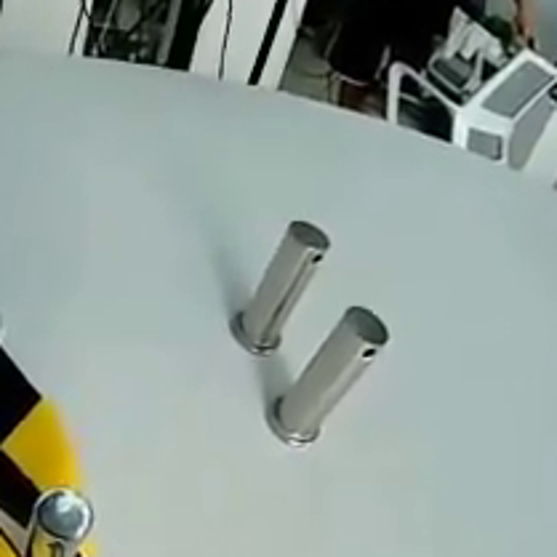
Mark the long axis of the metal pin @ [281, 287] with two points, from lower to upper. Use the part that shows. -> [245, 347] and [315, 227]
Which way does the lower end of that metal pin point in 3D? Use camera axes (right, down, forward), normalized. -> x=-0.43, y=0.72, z=0.54
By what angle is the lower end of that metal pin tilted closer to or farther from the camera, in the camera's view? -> farther from the camera by 34 degrees
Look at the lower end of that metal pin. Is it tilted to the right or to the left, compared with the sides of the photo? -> to the left
